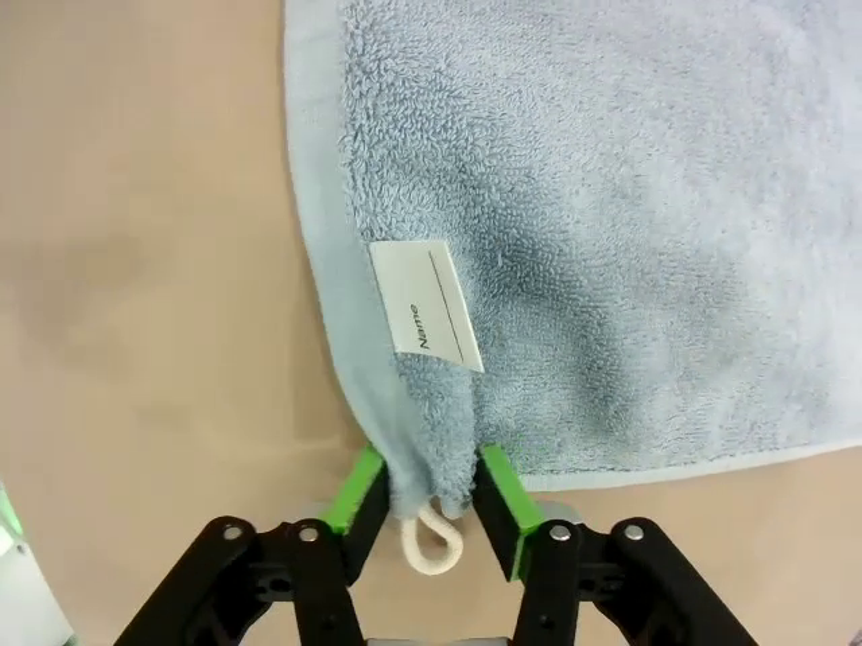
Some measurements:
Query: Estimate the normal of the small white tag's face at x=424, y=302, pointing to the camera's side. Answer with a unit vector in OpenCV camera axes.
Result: (-0.45, 0.33, -0.83)
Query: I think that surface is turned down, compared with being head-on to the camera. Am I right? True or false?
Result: True
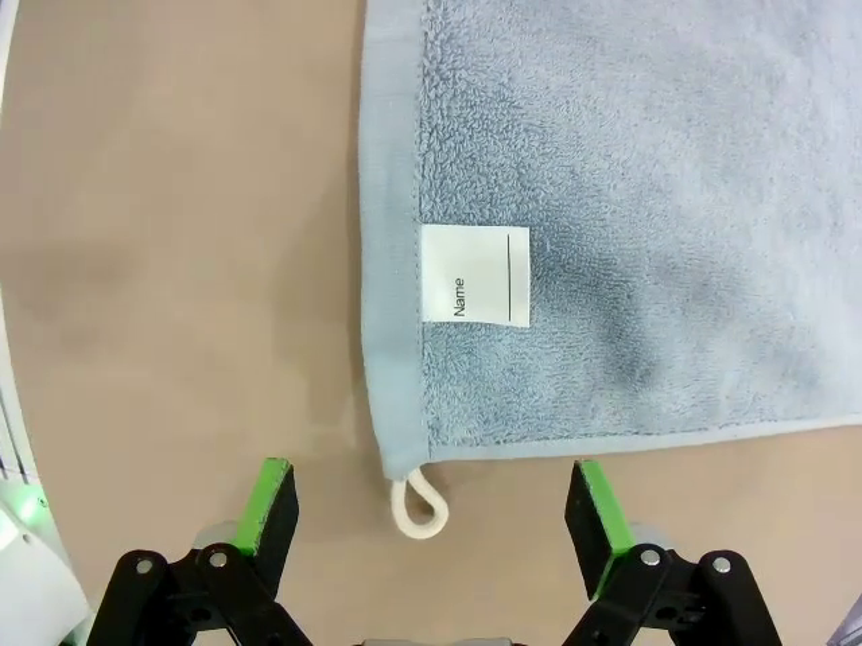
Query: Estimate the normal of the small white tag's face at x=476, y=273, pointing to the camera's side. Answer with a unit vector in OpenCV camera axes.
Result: (0.08, 0.26, -0.96)
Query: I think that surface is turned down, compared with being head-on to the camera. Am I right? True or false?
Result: True
